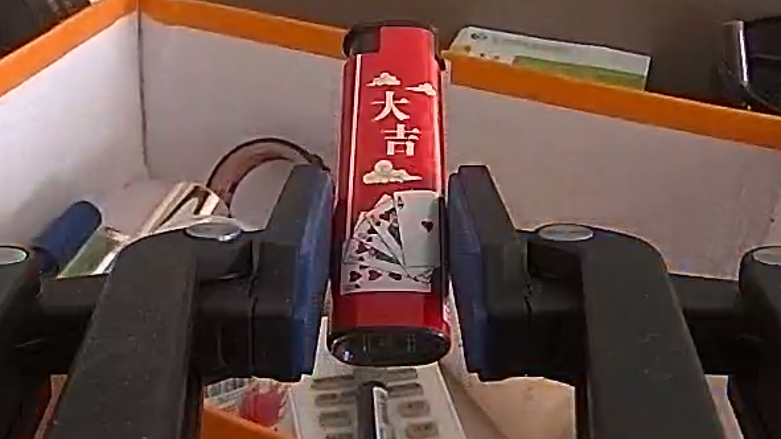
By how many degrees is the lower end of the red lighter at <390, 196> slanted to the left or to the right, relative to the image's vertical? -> Left by 2°.
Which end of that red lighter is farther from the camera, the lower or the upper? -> Upper.
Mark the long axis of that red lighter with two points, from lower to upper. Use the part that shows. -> <383, 367> and <396, 24>
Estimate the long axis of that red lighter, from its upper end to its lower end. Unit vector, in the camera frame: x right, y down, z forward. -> x=-0.03, y=0.67, z=-0.74
